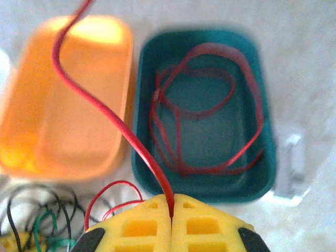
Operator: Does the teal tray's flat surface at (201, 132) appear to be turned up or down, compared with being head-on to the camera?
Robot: Up.
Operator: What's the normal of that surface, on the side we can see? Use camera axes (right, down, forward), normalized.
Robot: (-0.07, -0.37, -0.93)
